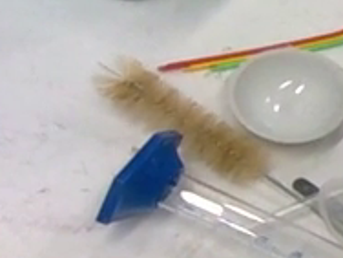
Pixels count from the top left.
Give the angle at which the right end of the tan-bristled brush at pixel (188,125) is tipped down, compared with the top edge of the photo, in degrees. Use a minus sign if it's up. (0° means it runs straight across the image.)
35

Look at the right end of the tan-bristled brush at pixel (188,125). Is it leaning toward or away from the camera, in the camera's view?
toward the camera

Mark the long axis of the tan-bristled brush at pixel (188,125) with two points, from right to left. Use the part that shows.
(262,176) and (107,69)

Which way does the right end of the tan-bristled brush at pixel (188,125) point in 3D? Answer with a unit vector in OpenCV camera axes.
x=0.73, y=0.62, z=-0.28

